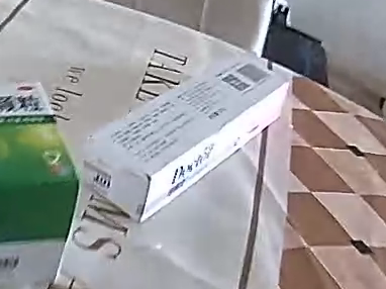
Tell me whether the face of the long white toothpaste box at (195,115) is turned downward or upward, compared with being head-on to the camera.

Up.

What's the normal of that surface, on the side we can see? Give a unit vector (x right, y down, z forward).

(0.27, -0.78, -0.56)

